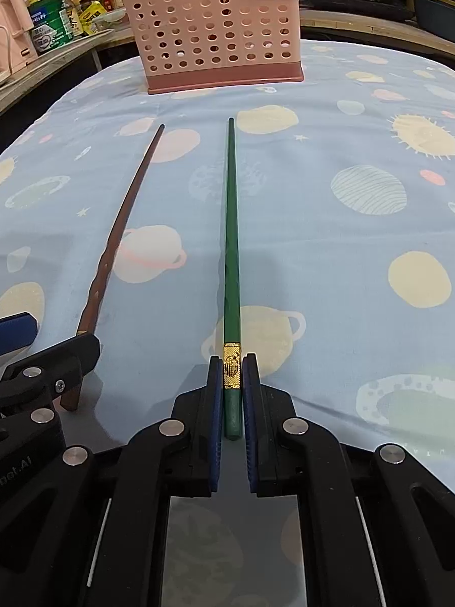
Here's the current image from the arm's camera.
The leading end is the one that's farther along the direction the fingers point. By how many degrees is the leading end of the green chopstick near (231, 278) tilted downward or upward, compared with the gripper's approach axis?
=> upward by 41 degrees
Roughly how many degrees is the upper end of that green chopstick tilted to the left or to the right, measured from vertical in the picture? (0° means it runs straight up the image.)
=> 0 degrees
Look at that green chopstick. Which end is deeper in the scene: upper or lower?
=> the upper end
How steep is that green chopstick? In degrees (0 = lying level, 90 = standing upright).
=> 2 degrees
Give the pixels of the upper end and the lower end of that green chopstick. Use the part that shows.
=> (231, 117) and (232, 440)
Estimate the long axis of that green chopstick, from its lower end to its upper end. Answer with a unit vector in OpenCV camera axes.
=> x=0.00, y=-0.85, z=0.52
